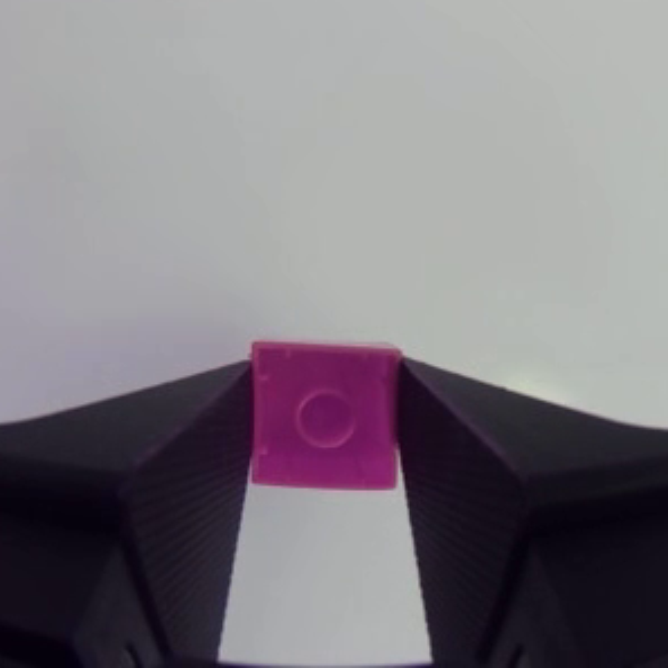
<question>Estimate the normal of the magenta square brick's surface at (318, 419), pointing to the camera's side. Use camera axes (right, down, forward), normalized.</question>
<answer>[0.01, 0.17, -0.99]</answer>
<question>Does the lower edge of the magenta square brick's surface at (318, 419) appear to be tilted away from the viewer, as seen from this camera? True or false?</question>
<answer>true</answer>
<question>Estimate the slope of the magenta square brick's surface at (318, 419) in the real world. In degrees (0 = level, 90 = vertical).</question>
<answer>16°</answer>
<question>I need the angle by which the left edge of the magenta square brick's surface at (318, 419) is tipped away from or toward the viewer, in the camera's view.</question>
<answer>1° away</answer>
